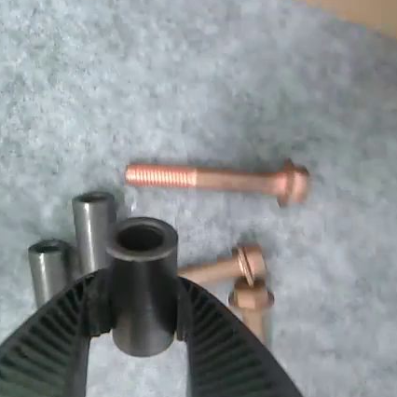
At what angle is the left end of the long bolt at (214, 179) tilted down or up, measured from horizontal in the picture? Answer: up by 5°
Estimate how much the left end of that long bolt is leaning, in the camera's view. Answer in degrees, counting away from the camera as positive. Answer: -2
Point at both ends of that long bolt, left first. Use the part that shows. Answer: (126, 172) and (308, 187)
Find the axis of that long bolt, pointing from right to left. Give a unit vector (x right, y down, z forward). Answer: [-1.00, -0.09, 0.00]
